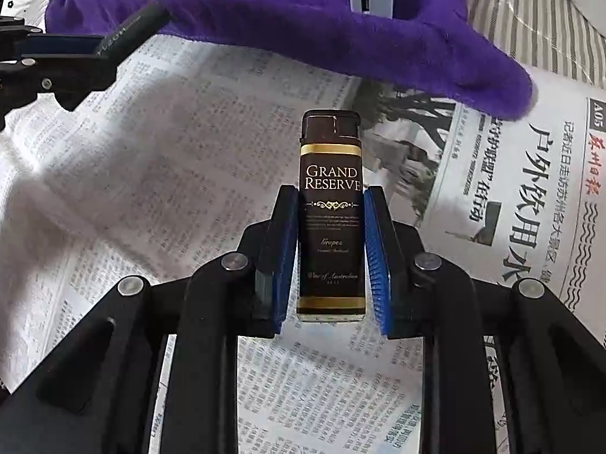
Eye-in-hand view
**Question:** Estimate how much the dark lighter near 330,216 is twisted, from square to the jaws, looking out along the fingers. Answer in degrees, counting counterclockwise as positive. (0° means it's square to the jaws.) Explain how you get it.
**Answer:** Ends: upper 330,109; lower 331,322
Axis, lower to upper (right, down, forward): (0.02, -0.99, 0.17)
Fingers: (0.07, -0.57, 0.82)
Result: 0

